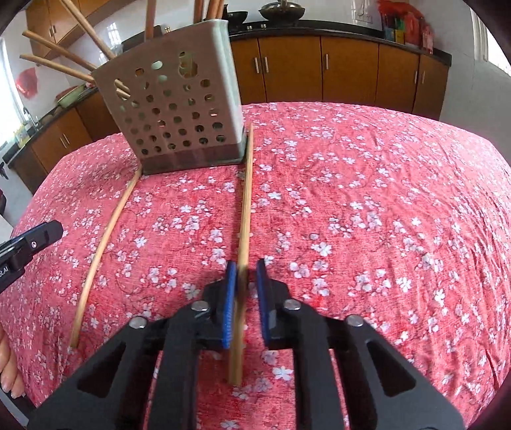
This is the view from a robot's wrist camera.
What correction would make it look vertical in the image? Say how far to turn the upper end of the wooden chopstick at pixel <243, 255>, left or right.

turn it 4 deg left

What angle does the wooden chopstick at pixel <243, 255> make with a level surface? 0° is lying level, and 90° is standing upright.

0 deg

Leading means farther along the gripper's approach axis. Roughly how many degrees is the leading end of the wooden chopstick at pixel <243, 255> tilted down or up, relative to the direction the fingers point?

37 deg up

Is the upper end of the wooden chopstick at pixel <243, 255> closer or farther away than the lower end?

farther away

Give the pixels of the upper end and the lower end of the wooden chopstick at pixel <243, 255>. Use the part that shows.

<252, 123> and <234, 385>

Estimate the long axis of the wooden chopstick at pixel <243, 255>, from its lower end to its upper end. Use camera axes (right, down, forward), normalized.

(0.02, -0.79, 0.62)

